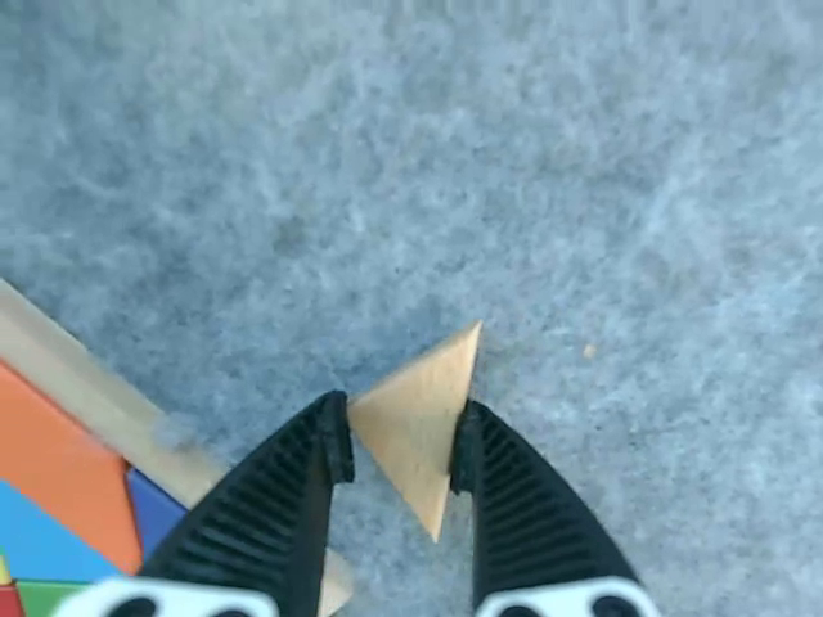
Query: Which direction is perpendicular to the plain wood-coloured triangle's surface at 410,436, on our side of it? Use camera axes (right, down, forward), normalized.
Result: [-0.06, 0.31, -0.95]
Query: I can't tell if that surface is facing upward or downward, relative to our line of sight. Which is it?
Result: down
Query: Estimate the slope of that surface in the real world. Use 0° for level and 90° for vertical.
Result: 4°
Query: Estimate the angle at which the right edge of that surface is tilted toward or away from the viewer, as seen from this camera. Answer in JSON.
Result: {"direction": "toward", "degrees": 4}
